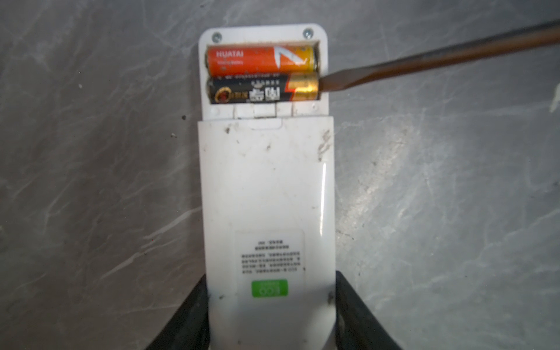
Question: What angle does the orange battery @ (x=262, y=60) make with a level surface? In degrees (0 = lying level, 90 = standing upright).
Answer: 5°

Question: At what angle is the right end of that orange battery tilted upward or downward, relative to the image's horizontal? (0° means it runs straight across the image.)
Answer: Upward by 3°

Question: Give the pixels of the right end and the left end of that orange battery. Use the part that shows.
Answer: (x=318, y=57) and (x=206, y=63)

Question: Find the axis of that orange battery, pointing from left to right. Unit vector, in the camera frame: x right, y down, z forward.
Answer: (1.00, -0.06, 0.04)

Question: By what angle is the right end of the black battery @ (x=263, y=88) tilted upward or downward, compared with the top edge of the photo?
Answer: Upward by 4°

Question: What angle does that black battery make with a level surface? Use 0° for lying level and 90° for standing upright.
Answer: 3°

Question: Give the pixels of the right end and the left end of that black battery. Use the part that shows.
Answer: (x=318, y=85) and (x=207, y=92)

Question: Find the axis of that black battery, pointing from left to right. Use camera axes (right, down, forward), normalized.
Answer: (1.00, -0.05, 0.02)

